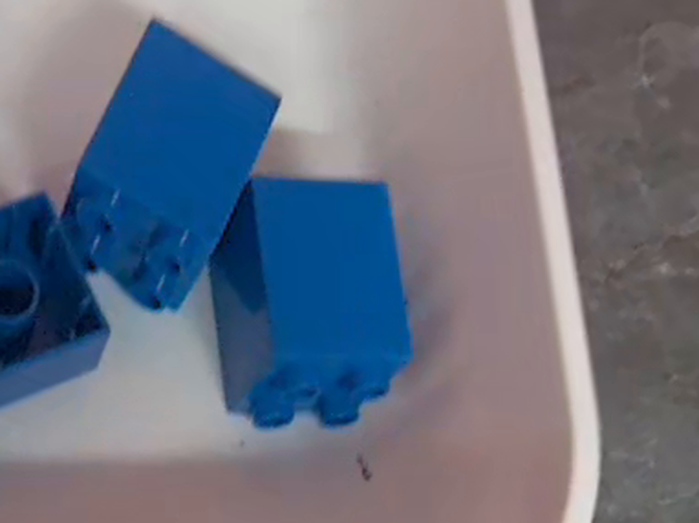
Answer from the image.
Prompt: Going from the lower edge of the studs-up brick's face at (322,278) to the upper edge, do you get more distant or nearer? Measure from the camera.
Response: More distant.

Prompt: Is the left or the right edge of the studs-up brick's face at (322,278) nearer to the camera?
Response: Left.

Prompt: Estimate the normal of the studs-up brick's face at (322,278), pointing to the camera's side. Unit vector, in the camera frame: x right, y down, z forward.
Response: x=0.35, y=-0.43, z=-0.83

